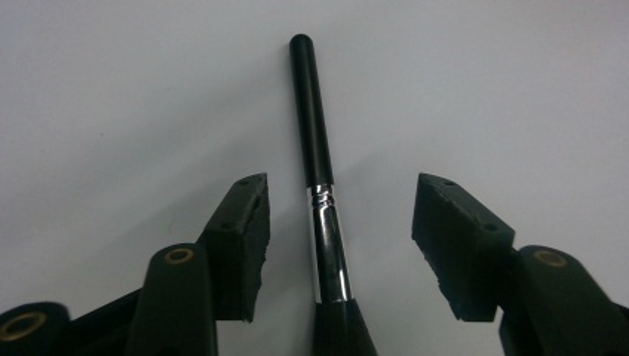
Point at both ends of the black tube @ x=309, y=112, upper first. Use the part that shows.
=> x=298, y=34 and x=320, y=184
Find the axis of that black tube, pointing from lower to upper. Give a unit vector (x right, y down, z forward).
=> [-0.14, -0.96, 0.23]
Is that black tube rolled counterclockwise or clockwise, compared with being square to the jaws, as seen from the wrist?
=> Counterclockwise.
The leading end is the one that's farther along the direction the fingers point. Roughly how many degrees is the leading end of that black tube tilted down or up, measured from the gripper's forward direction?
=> Up by 59 degrees.
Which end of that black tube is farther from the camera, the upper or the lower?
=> Upper.
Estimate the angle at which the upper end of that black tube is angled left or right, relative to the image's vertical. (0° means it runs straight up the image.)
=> Left by 8 degrees.
